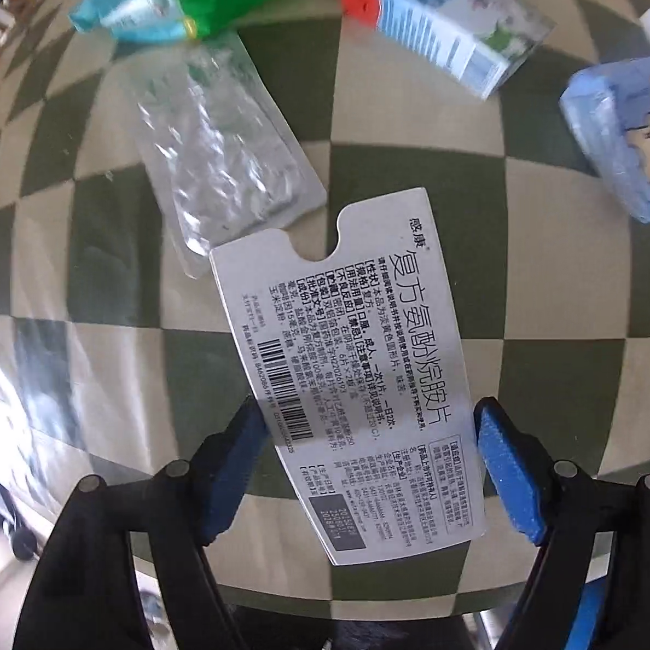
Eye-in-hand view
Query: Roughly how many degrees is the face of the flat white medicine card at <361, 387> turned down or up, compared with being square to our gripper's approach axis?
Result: 6° up.
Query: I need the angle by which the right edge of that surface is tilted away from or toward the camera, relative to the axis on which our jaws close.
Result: 1° away.
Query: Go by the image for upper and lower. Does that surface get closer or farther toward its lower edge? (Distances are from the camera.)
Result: Farther.
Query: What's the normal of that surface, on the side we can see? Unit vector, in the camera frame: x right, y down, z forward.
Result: x=-0.10, y=0.20, z=-0.97
